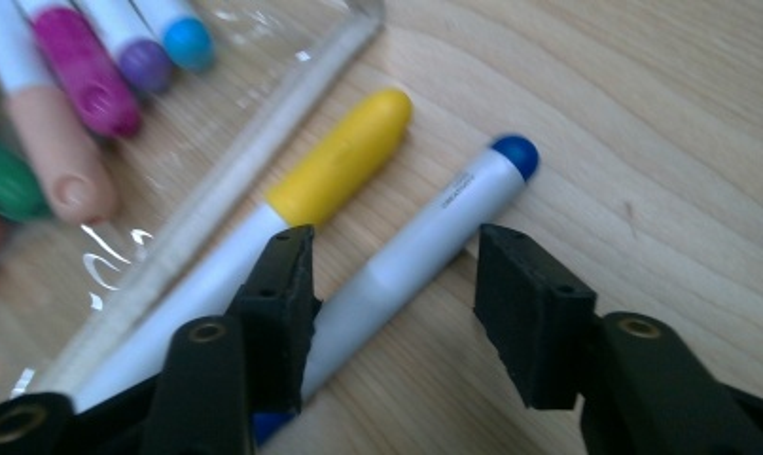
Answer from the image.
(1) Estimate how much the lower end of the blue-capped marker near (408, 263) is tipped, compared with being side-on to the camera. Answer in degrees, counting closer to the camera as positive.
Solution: 6
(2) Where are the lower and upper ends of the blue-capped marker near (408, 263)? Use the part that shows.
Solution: (289, 384) and (527, 139)
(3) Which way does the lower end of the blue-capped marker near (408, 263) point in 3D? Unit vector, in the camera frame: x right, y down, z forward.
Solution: (-0.70, 0.71, -0.10)
